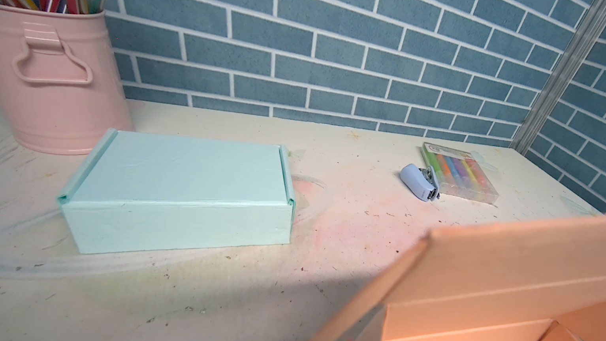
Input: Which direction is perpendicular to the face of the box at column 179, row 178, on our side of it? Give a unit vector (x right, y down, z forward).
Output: [0.12, -0.85, -0.52]
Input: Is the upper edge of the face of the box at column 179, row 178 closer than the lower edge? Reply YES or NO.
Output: NO
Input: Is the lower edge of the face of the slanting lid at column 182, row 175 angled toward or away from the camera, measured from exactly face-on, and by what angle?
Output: 57 degrees toward the camera
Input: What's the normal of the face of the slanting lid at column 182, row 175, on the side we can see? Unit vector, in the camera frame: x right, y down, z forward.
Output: [0.12, -0.85, -0.51]
